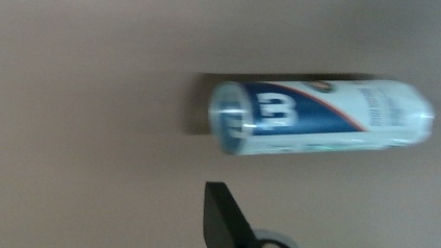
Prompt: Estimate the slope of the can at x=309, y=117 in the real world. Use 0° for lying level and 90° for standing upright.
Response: 5 degrees

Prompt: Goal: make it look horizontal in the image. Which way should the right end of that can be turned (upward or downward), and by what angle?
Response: turn it 1 degree downward

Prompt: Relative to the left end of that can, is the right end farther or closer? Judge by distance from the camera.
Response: farther

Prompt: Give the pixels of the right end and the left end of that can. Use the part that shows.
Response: x=433, y=114 and x=209, y=119

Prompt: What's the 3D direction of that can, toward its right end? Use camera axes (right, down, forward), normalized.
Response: [0.95, -0.04, 0.32]

